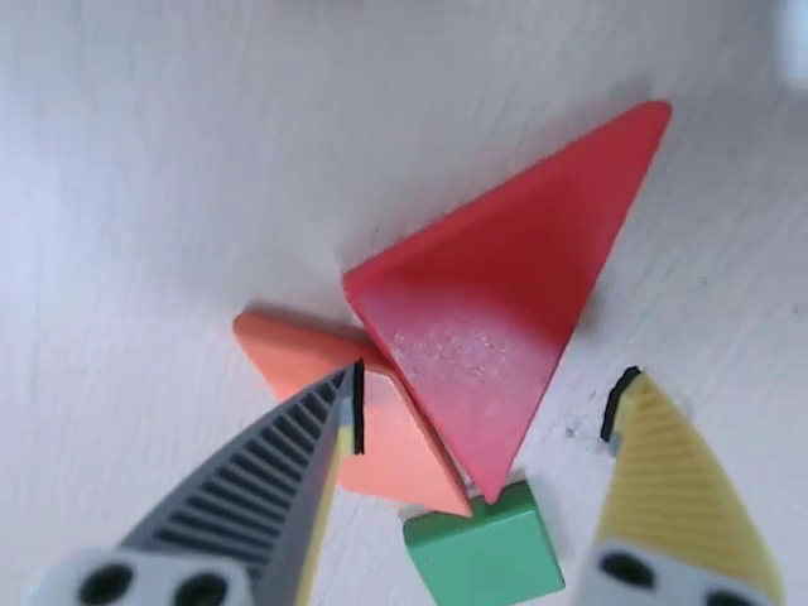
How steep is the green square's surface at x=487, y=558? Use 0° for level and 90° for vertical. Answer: 0°
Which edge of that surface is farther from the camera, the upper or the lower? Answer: the lower edge
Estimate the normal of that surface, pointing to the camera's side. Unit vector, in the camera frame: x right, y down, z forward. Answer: (0.09, 0.47, -0.88)
